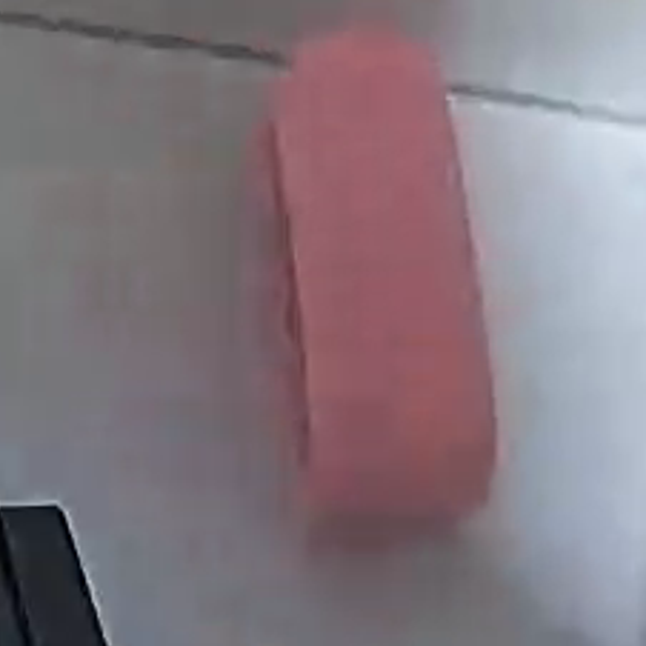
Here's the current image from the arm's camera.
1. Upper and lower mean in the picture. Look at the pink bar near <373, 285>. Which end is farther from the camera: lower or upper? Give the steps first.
Ends: lower <396, 549>; upper <342, 22>
Axis, upper to lower (right, down, forward): (0.09, 0.95, -0.29)
Result: upper
